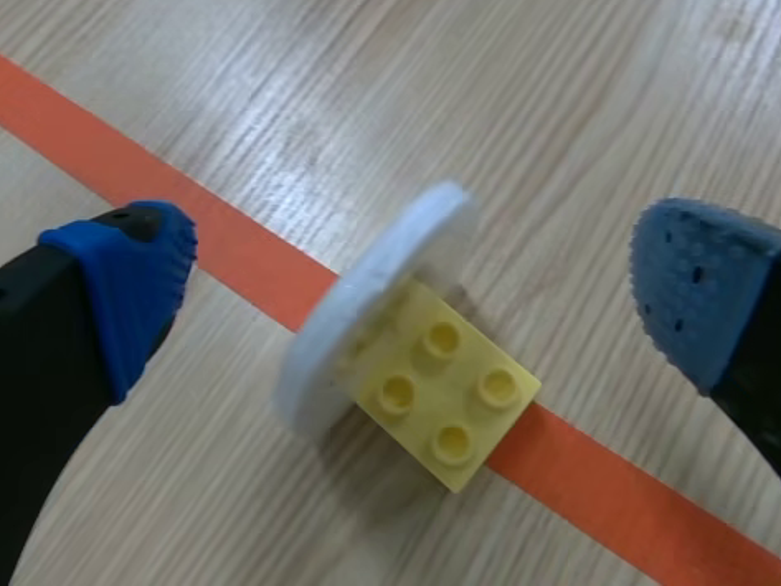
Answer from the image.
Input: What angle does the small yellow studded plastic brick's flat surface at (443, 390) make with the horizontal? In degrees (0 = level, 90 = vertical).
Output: 4 degrees.
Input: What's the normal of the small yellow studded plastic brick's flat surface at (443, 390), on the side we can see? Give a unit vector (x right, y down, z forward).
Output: (-0.04, -0.16, -0.99)
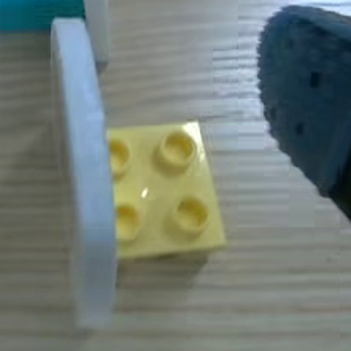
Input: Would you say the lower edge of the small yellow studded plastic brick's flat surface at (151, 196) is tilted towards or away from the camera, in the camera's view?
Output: Towards.
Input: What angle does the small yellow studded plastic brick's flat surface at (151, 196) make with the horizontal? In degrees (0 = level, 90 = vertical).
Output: 2 degrees.
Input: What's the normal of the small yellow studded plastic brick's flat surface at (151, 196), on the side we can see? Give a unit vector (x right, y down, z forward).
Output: (0.08, -0.20, -0.98)
